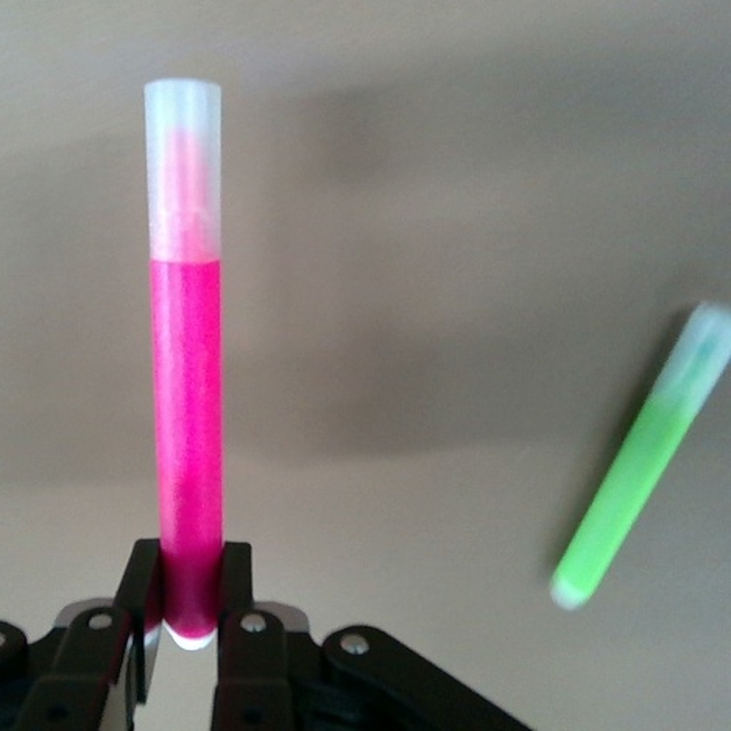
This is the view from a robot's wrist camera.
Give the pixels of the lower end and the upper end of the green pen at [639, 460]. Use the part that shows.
[561, 607] and [722, 304]
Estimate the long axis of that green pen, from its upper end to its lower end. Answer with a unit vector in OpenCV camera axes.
(-0.21, 0.88, 0.43)
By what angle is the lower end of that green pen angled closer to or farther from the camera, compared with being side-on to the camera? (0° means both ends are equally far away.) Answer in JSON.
{"direction": "farther", "degrees": 27}
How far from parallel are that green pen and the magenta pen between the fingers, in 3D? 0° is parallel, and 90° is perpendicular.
14°.
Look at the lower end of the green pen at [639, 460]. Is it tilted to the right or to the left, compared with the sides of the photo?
Left.
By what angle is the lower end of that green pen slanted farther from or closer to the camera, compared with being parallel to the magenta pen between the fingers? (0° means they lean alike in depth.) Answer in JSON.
{"direction": "farther", "degrees": 6}
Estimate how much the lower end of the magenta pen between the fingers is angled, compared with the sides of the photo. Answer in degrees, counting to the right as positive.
1
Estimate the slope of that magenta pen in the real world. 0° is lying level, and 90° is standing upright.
12°.
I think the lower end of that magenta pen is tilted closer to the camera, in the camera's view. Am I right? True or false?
False.
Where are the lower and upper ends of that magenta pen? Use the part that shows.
[193, 649] and [183, 80]
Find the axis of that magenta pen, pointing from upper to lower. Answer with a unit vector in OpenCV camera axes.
(-0.06, 0.97, 0.25)
